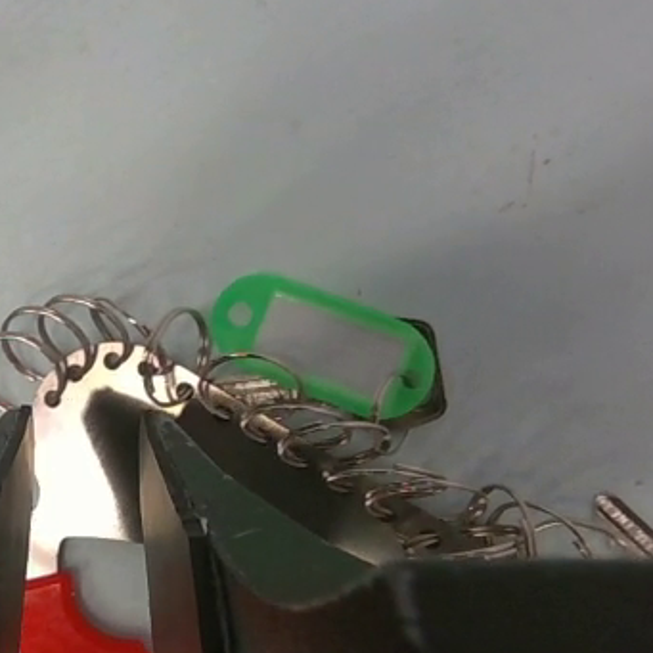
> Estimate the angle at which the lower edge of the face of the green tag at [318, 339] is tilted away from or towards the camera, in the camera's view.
towards by 3°
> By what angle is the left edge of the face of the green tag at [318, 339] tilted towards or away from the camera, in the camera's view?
0°
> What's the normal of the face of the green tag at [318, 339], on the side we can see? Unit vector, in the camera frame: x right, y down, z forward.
[0.01, -0.07, -1.00]
